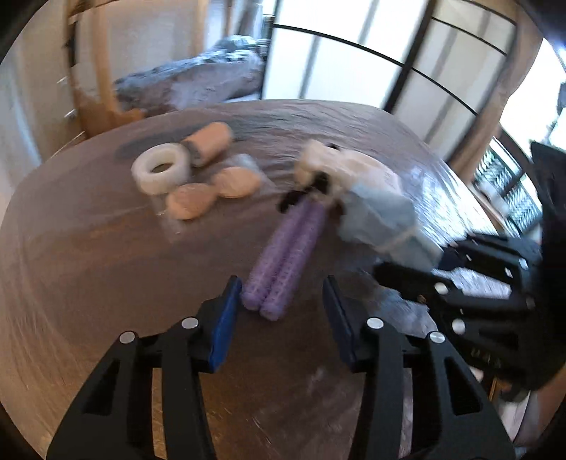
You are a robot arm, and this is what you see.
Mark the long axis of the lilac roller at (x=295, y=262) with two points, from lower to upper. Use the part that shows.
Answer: (x=267, y=318) and (x=323, y=204)
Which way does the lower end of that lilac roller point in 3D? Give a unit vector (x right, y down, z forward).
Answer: (-0.41, 0.71, -0.56)
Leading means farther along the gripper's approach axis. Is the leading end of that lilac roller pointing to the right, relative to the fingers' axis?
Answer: yes
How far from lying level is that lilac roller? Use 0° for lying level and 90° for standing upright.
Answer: 0°
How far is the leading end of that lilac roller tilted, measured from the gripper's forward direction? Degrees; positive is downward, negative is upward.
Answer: -37
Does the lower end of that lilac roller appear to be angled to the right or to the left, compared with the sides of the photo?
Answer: left
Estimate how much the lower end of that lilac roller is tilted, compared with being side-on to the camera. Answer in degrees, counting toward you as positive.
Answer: 31
